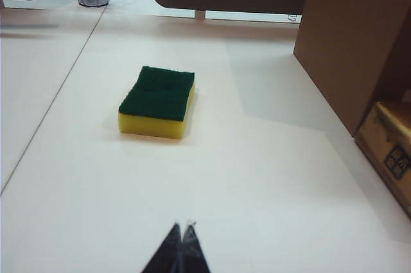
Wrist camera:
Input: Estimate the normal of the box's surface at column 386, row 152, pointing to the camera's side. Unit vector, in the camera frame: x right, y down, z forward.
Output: x=-0.99, y=-0.05, z=-0.12
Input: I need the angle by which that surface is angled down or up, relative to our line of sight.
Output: 2° up
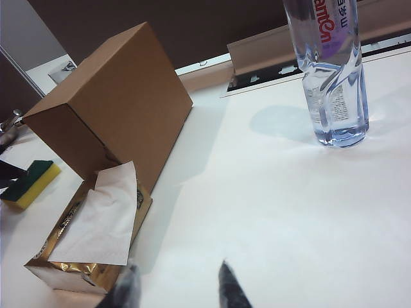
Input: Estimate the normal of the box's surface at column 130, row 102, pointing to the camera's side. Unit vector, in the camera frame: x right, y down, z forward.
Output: x=0.87, y=-0.13, z=-0.47
